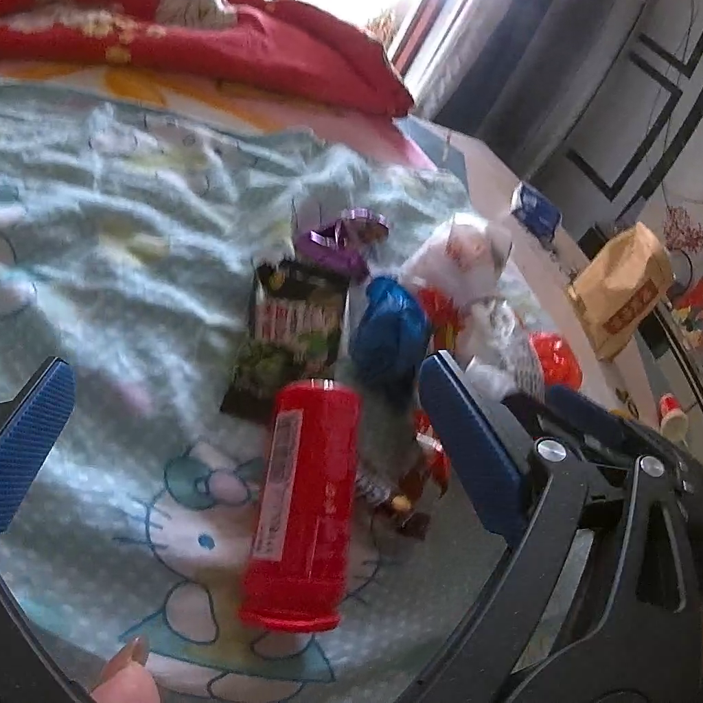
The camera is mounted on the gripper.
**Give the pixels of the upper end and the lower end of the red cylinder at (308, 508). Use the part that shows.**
(322, 379) and (287, 633)

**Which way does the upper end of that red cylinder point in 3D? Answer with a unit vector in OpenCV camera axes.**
(0.02, -0.87, 0.49)

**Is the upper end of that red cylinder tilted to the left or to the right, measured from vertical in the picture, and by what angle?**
To the right by 8 degrees.

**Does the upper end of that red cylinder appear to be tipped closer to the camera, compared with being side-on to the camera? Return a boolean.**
False

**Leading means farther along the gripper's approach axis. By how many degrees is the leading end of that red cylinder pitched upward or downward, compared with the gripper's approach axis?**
Upward by 33 degrees.

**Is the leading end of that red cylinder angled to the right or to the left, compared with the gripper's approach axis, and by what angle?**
To the right by 12 degrees.

